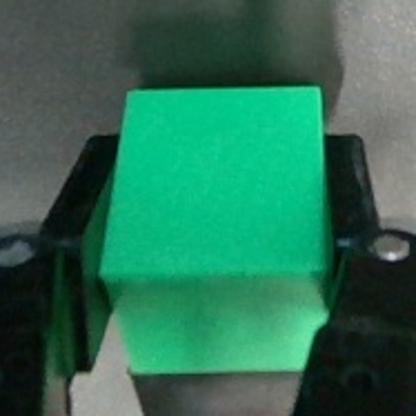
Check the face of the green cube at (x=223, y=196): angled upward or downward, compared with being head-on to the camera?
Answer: Up
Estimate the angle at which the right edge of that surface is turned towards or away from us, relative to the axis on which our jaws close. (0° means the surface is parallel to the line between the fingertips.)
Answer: 1 degree towards
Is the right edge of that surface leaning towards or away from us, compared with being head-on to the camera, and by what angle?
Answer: 5 degrees towards
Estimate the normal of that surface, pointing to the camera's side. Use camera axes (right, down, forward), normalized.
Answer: [-0.09, -0.53, -0.84]
